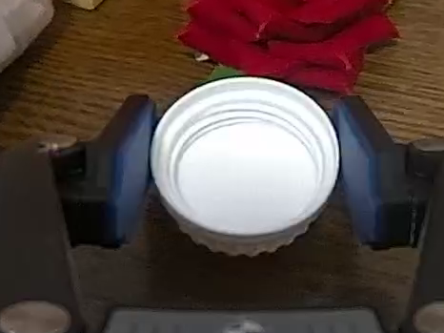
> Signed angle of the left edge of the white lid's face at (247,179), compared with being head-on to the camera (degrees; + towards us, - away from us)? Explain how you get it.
Normal (right, down, forward): x=-0.04, y=-0.42, z=-0.91
Result: -1
